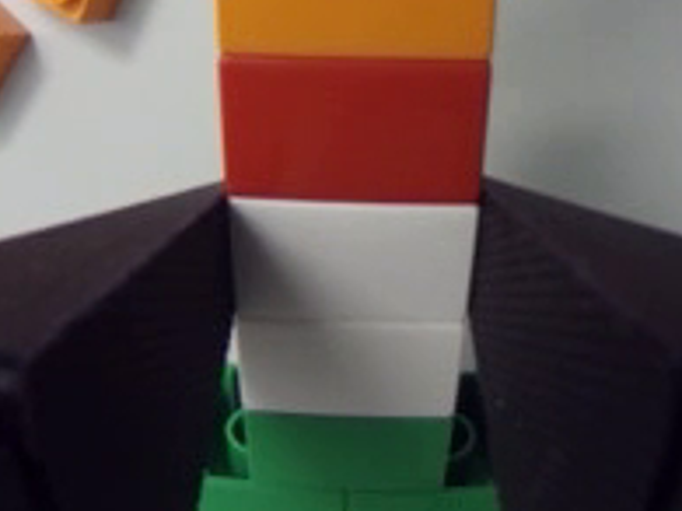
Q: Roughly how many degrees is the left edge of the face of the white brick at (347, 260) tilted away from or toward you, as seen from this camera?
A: Away from me by 3°
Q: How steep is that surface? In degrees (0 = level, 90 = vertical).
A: 17°
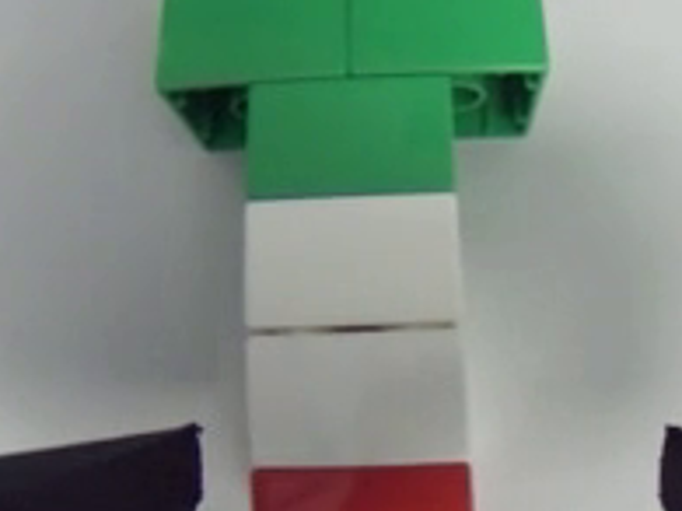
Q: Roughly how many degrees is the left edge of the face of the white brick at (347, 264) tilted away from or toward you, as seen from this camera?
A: Away from me by 6°
